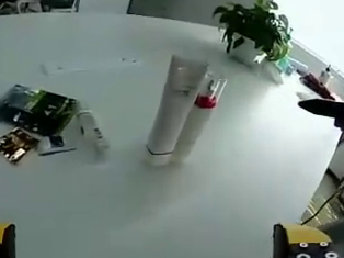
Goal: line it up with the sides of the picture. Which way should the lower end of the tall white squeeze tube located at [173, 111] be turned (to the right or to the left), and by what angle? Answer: turn it right by 22°
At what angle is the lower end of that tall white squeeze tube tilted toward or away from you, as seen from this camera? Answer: away by 31°
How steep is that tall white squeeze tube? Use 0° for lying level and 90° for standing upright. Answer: 87°
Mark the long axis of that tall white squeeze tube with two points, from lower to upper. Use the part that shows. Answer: [152, 164] and [194, 58]
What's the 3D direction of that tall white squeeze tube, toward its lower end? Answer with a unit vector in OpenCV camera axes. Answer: [-0.32, 0.77, 0.54]
